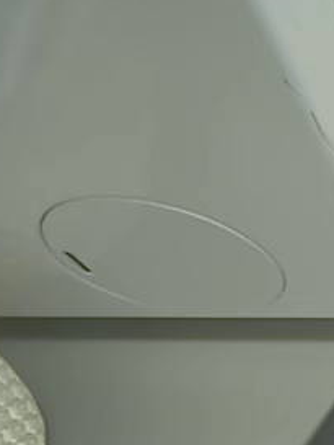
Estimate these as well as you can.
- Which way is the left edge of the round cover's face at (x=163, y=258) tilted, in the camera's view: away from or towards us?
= away
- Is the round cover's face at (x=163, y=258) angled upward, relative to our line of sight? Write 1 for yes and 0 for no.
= 0
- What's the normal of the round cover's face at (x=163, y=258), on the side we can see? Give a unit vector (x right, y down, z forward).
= (-0.28, 0.82, -0.50)
